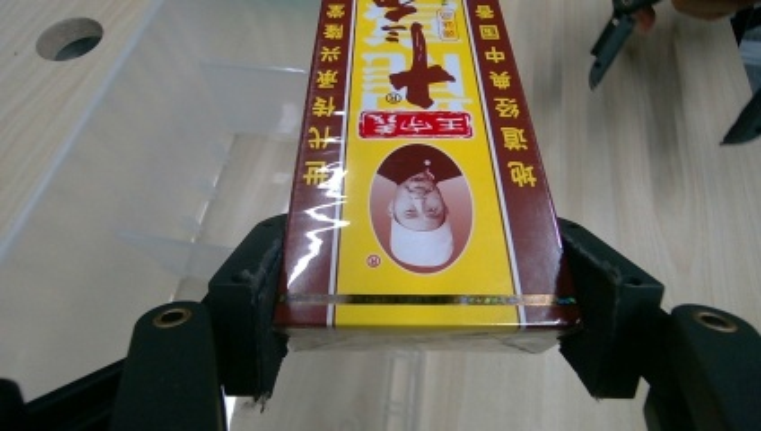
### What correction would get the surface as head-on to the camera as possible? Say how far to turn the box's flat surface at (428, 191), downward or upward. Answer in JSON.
{"turn": "down", "degrees": 32}

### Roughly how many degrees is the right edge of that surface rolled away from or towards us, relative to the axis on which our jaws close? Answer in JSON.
{"direction": "away", "degrees": 1}

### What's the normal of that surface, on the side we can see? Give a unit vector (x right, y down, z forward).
x=0.01, y=-0.47, z=-0.88

